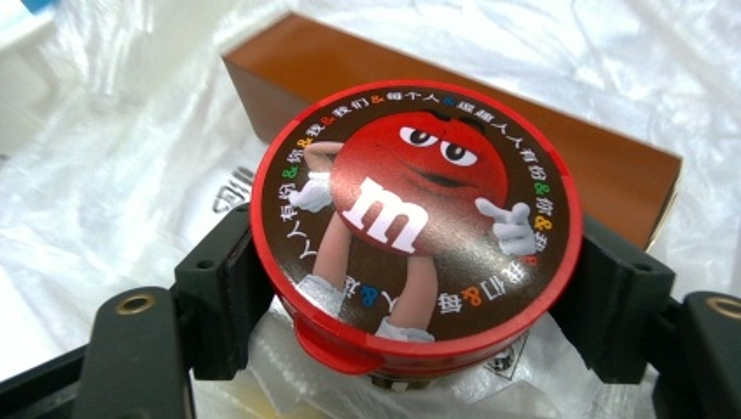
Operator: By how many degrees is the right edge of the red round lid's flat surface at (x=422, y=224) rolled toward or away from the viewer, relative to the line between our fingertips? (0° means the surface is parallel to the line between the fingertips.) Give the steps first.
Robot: Normal (right, down, forward): x=0.00, y=-0.52, z=-0.86
Line between the fingertips: x=1.00, y=0.01, z=0.01
Result: toward the viewer by 1 deg
